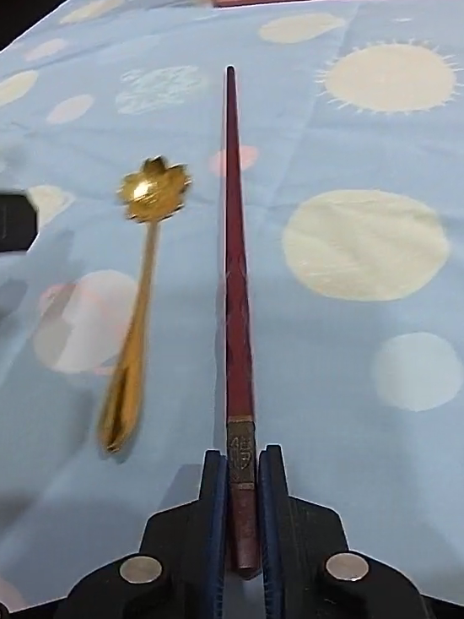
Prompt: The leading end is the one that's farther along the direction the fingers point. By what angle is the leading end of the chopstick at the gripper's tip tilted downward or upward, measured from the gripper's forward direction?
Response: 38° up.

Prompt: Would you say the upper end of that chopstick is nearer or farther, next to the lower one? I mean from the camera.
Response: Farther.

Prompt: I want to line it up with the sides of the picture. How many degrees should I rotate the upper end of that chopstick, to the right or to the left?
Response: Turn it 2° right.

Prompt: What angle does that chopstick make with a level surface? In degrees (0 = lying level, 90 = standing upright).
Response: 2°.

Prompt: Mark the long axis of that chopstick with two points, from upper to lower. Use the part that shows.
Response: (229, 66) and (245, 578)

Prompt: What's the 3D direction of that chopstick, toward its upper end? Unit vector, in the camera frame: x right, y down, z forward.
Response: [-0.02, -0.77, 0.64]

